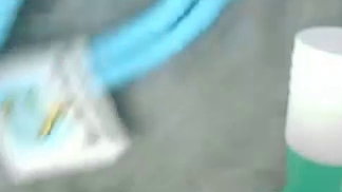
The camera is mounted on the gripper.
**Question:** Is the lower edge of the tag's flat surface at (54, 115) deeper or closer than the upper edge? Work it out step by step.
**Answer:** Normal (right, down, forward): (-0.30, 0.33, -0.90)
Result: Deeper.

